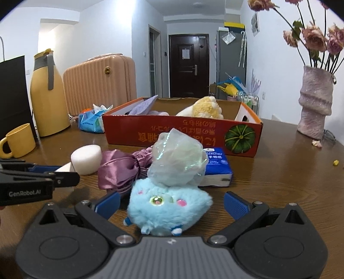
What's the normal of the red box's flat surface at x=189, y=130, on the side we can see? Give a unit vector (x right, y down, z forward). [-0.24, 0.44, -0.87]
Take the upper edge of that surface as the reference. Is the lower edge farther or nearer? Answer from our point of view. Farther.
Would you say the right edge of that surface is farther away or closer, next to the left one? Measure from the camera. Closer.
